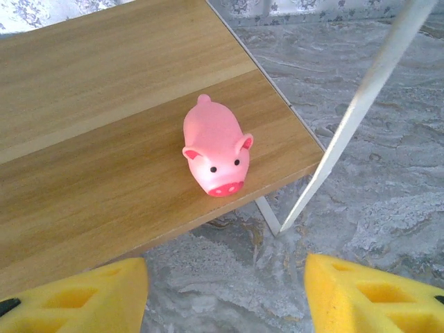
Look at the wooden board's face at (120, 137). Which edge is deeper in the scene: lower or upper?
The upper edge

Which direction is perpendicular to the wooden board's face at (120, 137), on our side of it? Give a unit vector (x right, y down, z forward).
[-0.03, -0.48, -0.88]

